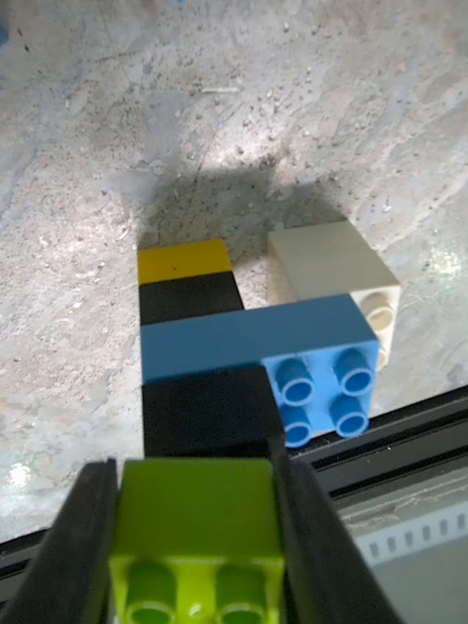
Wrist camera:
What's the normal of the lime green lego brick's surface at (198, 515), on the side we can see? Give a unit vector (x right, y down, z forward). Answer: x=0.02, y=-0.76, z=-0.65
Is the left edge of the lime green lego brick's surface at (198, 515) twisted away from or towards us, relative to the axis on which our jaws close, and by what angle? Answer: 2° away from us
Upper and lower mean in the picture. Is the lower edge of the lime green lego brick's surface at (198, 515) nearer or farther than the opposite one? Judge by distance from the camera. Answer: Nearer
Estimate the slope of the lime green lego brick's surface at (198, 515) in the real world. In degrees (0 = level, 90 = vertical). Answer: 89°
